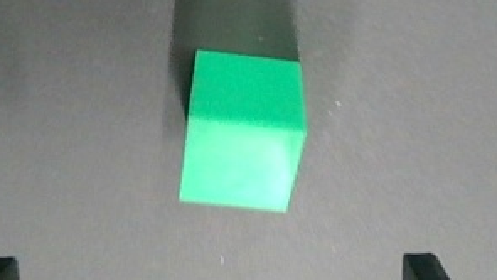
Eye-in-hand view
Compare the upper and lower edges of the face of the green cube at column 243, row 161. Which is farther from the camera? the lower edge
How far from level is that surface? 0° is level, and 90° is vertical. 5°
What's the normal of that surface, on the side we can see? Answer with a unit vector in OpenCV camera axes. [-0.02, 0.61, -0.79]
